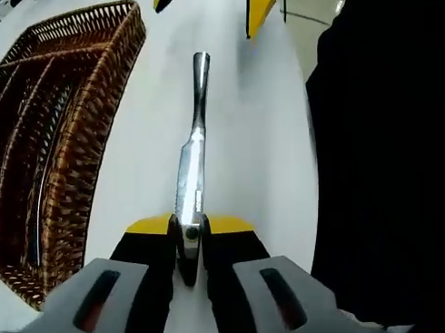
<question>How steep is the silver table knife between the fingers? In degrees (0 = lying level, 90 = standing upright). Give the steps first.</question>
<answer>Ends: lower x=181, y=284; upper x=202, y=52
Axis, upper to lower (right, down, forward): [-0.03, 0.96, -0.29]
Up: [0.12, -0.24, -0.96]
Result: 3 degrees.</answer>
